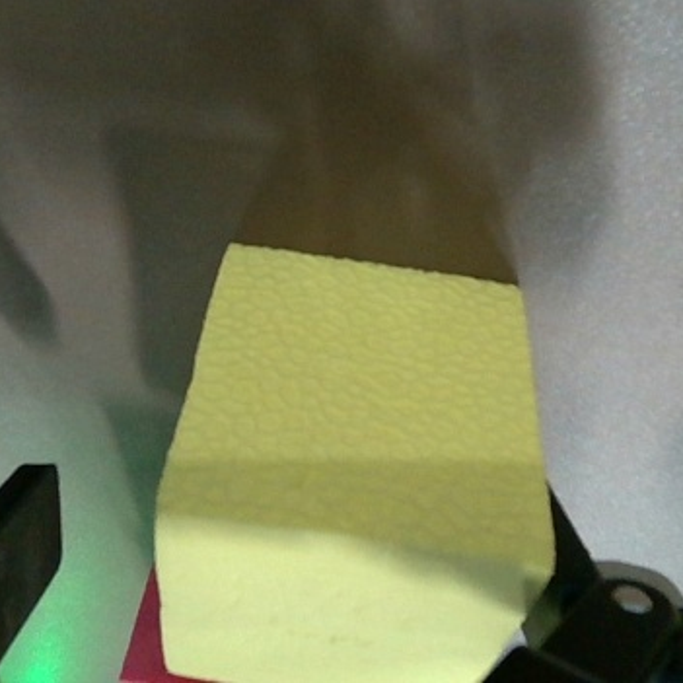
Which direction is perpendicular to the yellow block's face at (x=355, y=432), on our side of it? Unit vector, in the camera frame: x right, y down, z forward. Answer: (0.09, -0.65, -0.76)
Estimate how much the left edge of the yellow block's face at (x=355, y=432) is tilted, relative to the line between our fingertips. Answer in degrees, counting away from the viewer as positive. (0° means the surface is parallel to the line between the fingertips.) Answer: -6
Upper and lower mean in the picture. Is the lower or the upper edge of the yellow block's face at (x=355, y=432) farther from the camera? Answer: Upper
